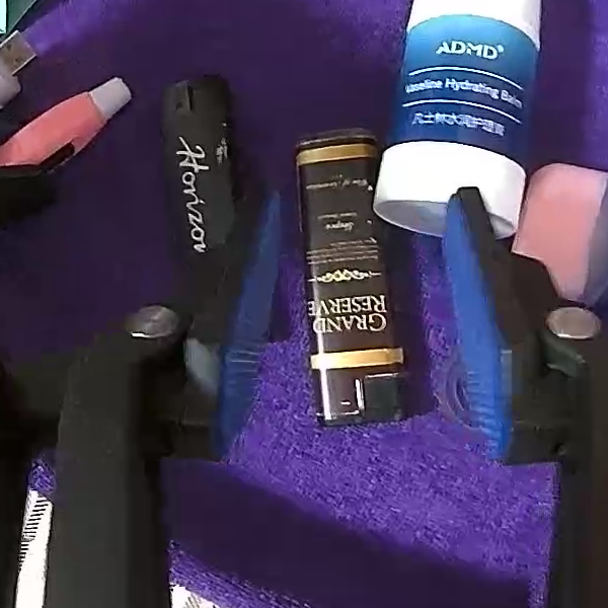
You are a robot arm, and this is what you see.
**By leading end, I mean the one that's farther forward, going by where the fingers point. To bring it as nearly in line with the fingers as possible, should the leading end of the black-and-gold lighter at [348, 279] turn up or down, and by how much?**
turn it down by 45 degrees

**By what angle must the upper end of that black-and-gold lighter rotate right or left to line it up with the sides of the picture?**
turn it right by 6 degrees

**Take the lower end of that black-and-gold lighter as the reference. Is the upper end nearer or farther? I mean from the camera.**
farther

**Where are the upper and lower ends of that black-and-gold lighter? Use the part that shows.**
[333, 132] and [364, 425]

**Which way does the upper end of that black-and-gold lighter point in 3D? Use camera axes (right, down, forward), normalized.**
x=-0.08, y=-0.99, z=0.12

